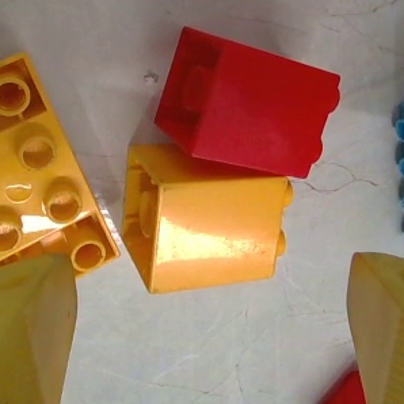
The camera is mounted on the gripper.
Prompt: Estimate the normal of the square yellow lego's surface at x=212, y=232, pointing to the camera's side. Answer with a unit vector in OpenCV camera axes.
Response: [0.38, 0.41, -0.83]

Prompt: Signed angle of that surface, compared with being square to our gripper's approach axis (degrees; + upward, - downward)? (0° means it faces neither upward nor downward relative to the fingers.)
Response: 13

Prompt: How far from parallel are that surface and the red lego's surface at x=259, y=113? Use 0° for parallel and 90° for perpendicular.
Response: 2 deg.

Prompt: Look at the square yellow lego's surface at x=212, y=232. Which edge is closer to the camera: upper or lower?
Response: The upper edge.

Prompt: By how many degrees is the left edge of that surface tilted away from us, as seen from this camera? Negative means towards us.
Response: -26

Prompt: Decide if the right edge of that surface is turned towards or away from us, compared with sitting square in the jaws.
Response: Away from us.

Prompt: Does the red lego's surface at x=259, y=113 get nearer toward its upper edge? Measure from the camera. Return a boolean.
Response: True

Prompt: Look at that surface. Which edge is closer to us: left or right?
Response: The left edge.

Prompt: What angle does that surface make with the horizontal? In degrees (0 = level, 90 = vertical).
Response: 1 deg.

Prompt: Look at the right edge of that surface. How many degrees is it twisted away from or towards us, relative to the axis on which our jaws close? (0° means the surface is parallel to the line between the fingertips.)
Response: Away from us by 22 deg.

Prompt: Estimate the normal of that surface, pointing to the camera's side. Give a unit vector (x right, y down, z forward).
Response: [0.37, 0.39, -0.85]

